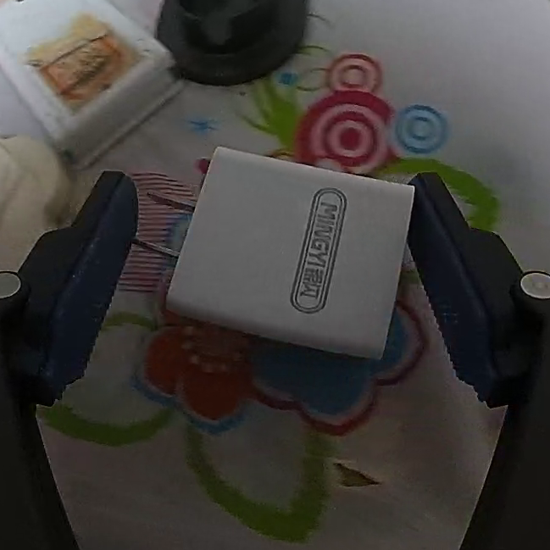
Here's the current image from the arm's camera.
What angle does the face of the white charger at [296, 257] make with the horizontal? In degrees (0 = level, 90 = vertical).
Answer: 7°.
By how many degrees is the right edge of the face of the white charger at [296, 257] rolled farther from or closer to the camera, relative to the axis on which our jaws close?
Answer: Closer to the camera by 4°.
